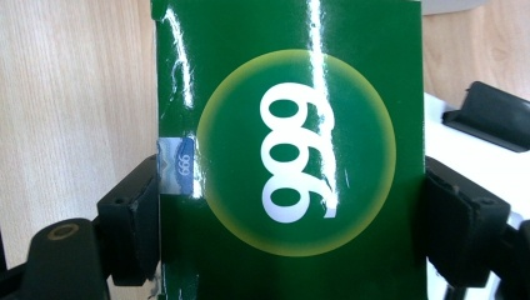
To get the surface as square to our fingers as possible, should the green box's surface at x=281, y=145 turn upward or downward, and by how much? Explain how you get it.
Normal (right, down, forward): x=0.04, y=0.02, z=-1.00
Fingers: x=-0.01, y=-0.30, z=0.96
Result: Turn it down by 16°.

